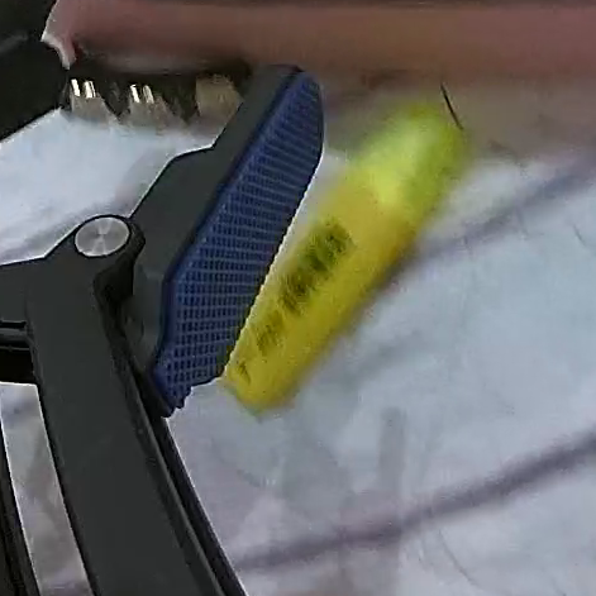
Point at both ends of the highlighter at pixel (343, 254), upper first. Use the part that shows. (450, 108) and (235, 397)
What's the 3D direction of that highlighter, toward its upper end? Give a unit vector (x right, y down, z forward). x=0.58, y=-0.79, z=-0.21
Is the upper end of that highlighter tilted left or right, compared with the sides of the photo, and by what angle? Right by 37 deg.
